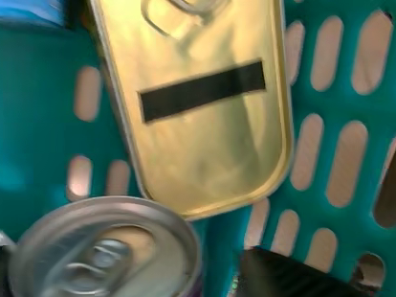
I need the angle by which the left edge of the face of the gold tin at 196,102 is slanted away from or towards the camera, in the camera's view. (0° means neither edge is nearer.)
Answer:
towards by 18 degrees
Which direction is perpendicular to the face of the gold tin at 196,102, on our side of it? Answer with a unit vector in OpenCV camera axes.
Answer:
(0.31, 0.14, -0.94)
